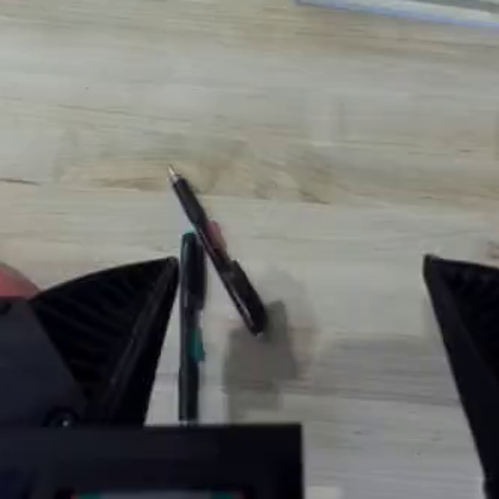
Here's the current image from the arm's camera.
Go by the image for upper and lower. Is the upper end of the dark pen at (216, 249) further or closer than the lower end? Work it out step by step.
Ends: upper (168, 167); lower (264, 331)
Axis, lower to upper (right, down, forward): x=-0.50, y=-0.83, z=0.25
Result: Further

